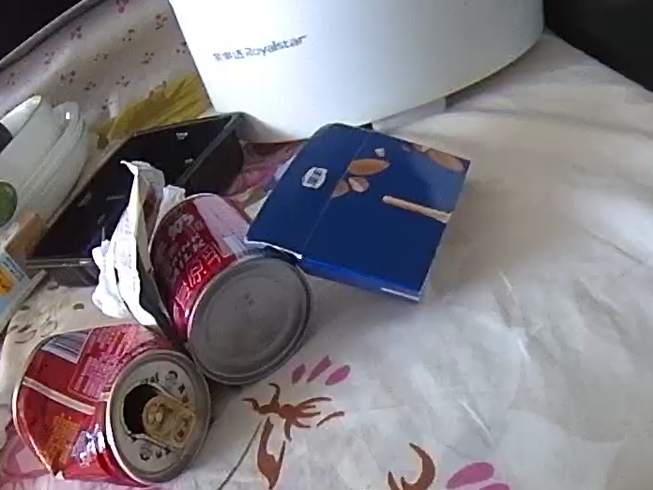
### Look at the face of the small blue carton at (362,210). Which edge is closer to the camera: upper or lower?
Lower

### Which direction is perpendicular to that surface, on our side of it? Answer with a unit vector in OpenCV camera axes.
x=0.13, y=-0.72, z=-0.68

